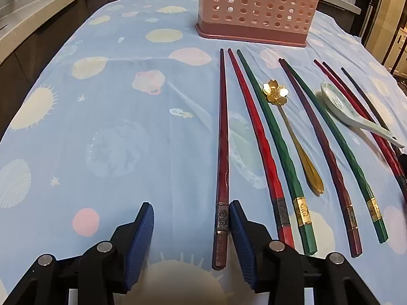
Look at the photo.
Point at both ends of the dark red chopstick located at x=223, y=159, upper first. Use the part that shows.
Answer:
x=221, y=48 and x=218, y=270
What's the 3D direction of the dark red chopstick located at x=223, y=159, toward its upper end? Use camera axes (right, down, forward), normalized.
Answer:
[0.06, -0.81, 0.59]
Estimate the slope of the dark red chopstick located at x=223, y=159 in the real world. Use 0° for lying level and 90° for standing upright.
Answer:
1 degree
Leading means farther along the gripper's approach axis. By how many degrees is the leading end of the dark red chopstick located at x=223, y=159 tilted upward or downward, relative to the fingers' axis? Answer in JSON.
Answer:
{"direction": "up", "degrees": 39}
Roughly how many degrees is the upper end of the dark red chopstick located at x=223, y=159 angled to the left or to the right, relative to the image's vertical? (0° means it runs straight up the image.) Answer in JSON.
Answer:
{"direction": "right", "degrees": 1}
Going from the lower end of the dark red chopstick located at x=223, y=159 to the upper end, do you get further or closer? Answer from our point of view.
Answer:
Further
